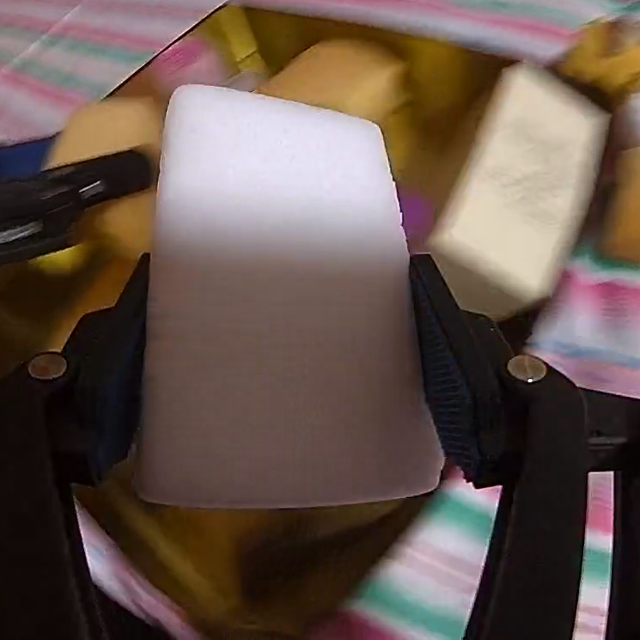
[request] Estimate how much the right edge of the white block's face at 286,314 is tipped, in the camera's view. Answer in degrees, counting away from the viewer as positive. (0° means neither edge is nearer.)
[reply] 16
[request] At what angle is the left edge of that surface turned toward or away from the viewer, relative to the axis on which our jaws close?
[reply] 15 degrees toward the viewer.
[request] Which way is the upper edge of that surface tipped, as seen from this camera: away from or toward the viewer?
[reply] Away from the viewer.
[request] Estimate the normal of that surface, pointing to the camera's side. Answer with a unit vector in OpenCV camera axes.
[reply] (0.32, -0.28, -0.91)
